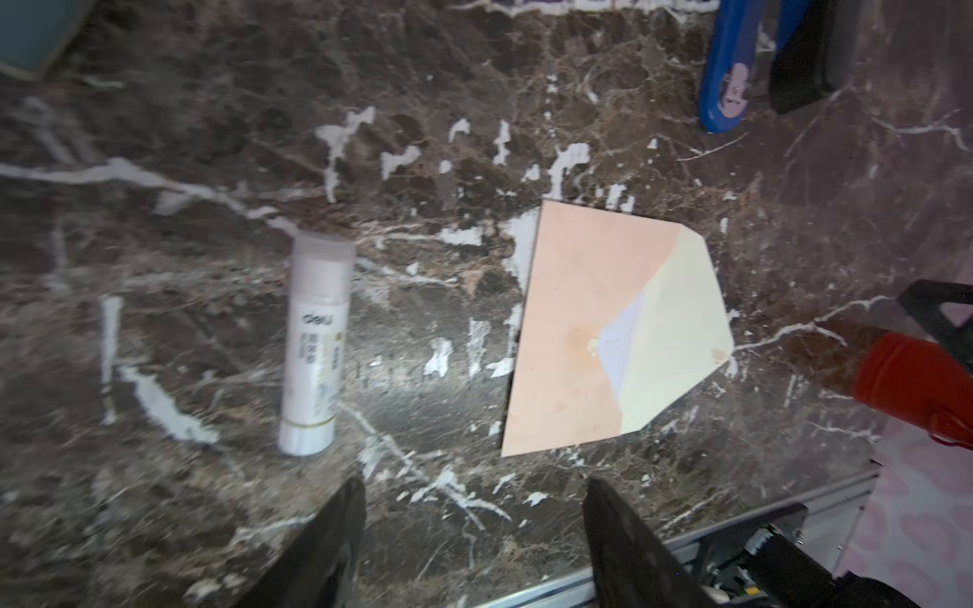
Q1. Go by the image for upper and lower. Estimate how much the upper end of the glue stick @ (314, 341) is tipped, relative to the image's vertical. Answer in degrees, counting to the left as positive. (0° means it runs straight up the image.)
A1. -7

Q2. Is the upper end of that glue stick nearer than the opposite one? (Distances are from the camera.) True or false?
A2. True

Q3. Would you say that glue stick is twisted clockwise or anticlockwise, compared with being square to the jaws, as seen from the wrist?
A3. Clockwise

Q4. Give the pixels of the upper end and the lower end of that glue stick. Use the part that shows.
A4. (327, 235) and (300, 456)

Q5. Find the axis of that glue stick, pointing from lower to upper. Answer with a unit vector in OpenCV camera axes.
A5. x=0.23, y=-0.95, z=-0.22

